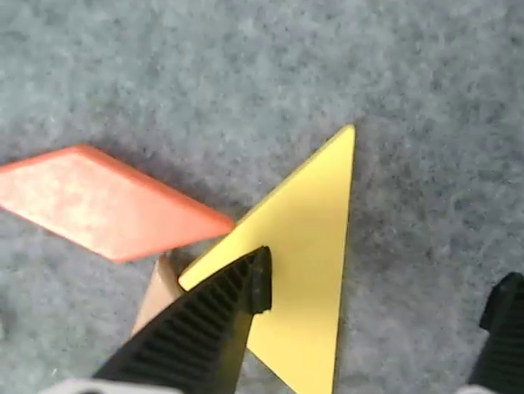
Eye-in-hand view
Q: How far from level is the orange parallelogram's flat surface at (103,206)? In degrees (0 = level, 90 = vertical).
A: 3 deg
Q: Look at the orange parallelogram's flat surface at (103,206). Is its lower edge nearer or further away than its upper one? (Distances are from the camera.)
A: further away
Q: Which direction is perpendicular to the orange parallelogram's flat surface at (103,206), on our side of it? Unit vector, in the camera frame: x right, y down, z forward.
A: [0.01, 0.26, -0.96]
